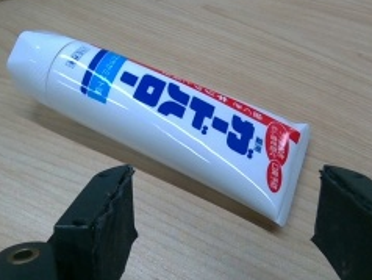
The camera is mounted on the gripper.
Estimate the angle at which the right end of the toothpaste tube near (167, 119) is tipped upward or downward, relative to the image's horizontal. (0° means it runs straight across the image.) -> 24 degrees downward
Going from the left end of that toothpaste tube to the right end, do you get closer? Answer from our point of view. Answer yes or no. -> Yes
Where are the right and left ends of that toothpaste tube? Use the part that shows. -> (306, 180) and (10, 50)
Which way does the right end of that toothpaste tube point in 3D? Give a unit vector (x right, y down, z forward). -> x=0.91, y=0.40, z=-0.12
